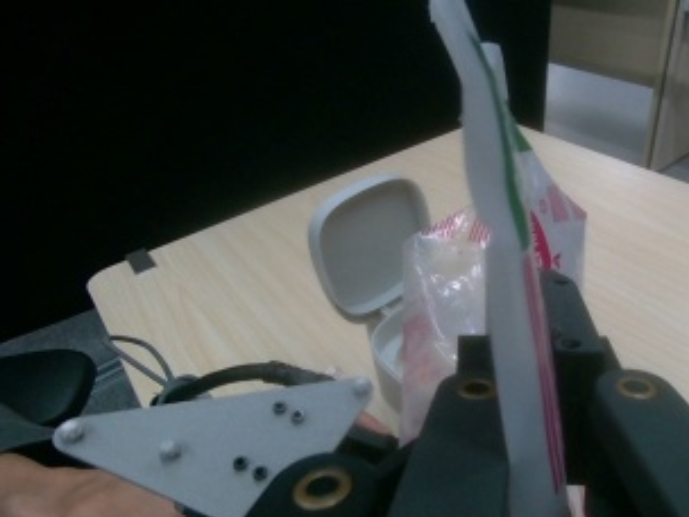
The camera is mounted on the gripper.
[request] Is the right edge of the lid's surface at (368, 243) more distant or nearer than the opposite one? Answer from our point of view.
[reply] more distant
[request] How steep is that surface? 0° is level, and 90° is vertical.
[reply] 90 deg
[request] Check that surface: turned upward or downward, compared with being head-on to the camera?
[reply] down
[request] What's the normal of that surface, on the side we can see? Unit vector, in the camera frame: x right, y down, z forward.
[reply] (0.56, 0.39, -0.74)
